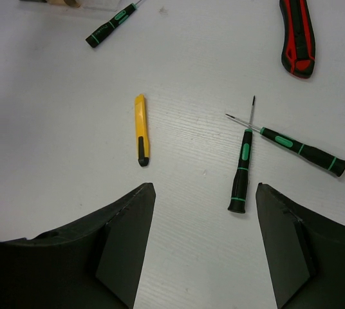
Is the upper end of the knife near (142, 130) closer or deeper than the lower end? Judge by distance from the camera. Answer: deeper
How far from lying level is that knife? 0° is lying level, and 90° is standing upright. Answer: 1 degree
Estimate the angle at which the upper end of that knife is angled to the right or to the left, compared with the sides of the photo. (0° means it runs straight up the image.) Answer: 4 degrees left
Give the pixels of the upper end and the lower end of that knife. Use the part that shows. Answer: (139, 94) and (144, 166)
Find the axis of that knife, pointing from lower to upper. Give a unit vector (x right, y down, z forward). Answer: [-0.11, -0.94, 0.33]
